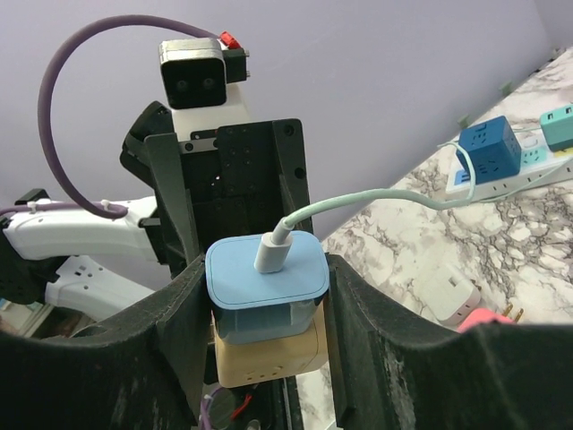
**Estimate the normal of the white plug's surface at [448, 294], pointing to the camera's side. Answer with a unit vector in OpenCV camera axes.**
(-0.82, -0.50, -0.30)

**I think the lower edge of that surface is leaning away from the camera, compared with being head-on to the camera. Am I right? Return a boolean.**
false

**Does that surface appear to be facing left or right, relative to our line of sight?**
left

